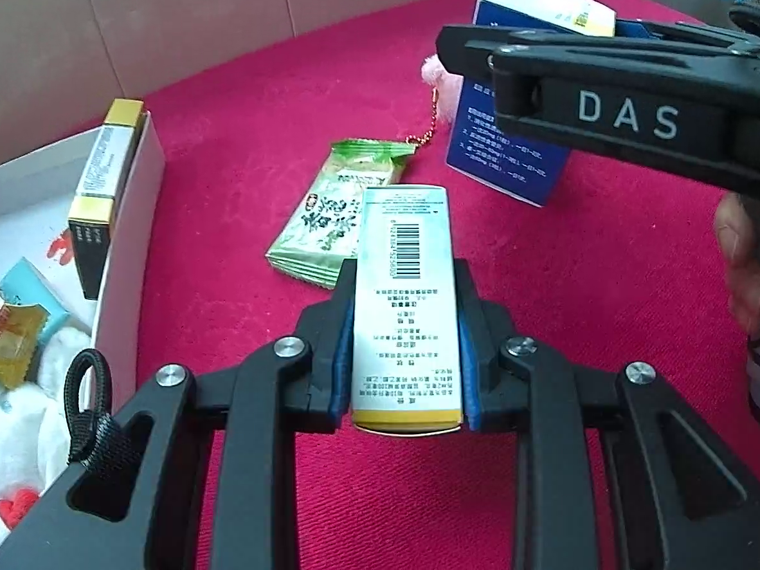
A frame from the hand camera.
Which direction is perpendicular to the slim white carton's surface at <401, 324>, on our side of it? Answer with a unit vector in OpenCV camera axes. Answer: [-0.04, -0.43, -0.90]
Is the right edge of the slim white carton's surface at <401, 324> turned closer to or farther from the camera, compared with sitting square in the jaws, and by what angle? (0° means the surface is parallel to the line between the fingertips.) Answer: 0°
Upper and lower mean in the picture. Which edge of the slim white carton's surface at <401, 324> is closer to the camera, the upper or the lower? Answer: The lower edge
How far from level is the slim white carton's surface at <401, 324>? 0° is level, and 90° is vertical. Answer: 9°
